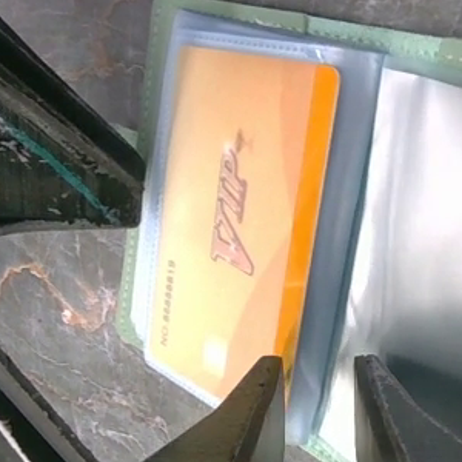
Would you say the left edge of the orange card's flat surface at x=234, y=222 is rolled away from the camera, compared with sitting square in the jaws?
Yes
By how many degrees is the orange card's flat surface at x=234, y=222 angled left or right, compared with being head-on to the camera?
44 deg left
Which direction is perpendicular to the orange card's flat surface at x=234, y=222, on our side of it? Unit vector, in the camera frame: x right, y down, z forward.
(-0.69, 0.08, -0.72)
